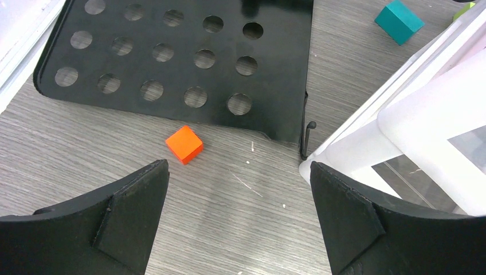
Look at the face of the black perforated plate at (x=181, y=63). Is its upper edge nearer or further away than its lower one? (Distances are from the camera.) further away
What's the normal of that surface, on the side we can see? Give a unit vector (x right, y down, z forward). [0.11, -0.32, -0.94]
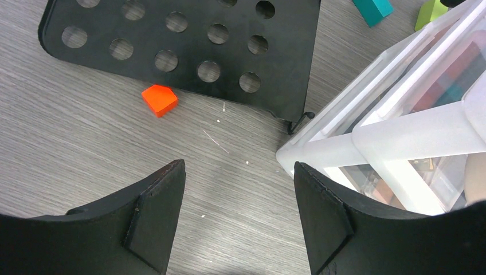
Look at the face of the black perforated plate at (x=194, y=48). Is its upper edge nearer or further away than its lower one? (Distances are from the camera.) further away
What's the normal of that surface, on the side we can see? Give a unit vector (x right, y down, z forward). [0.15, -0.16, -0.98]
